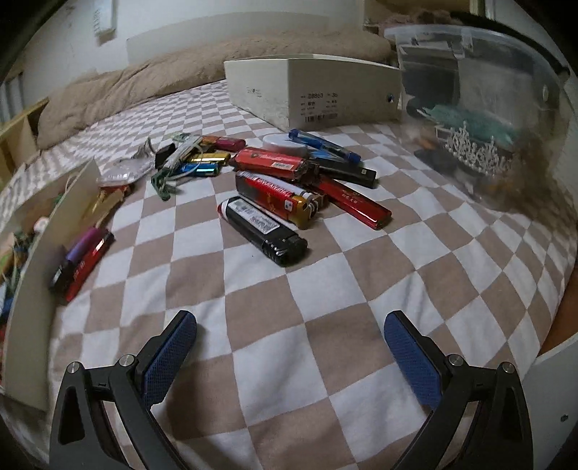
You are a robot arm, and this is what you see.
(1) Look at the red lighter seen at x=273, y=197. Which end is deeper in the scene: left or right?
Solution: left
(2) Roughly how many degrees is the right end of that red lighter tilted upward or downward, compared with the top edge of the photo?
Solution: down by 29°
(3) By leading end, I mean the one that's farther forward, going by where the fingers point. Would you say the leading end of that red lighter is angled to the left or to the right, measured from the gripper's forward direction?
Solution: left
